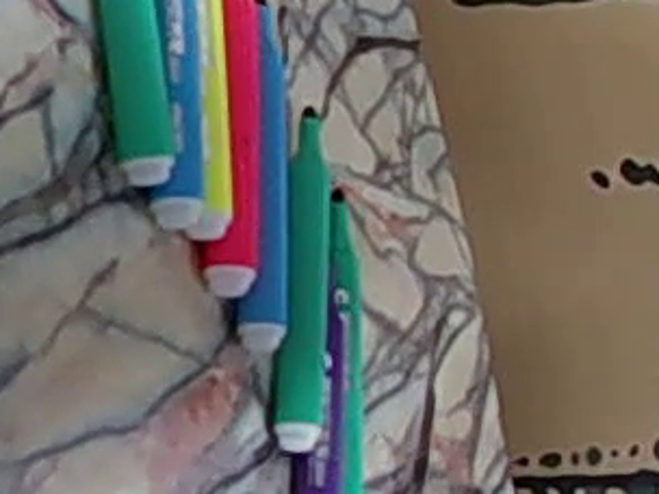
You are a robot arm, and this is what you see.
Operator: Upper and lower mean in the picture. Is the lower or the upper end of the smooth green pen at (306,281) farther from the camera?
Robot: upper
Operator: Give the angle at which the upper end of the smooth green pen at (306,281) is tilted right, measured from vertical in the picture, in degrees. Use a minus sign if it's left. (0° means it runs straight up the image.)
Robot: 3
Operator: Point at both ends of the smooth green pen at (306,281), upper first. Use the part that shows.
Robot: (312,109) and (296,453)
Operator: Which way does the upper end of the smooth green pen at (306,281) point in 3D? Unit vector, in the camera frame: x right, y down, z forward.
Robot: [0.04, -0.90, 0.43]
